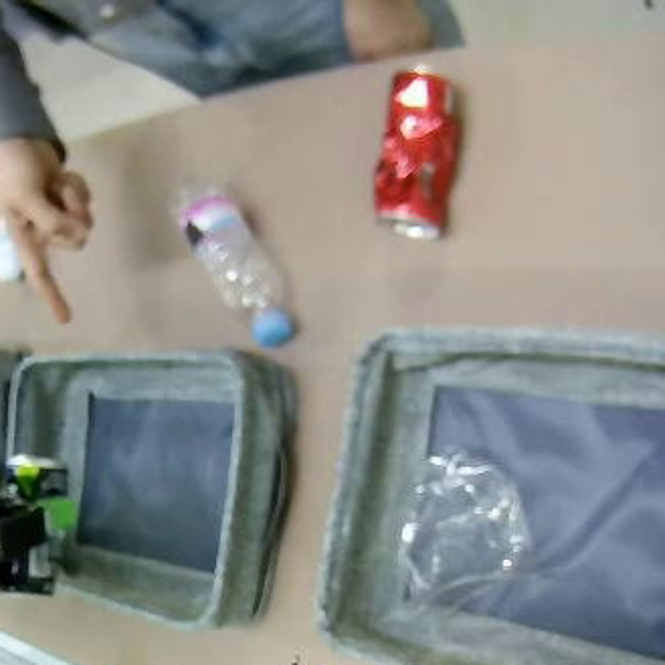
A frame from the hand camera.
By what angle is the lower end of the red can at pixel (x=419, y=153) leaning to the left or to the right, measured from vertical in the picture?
to the left by 5°
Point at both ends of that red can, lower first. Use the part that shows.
(x=410, y=236) and (x=424, y=70)
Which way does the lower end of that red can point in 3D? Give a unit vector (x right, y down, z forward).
x=-0.19, y=0.98, z=-0.02
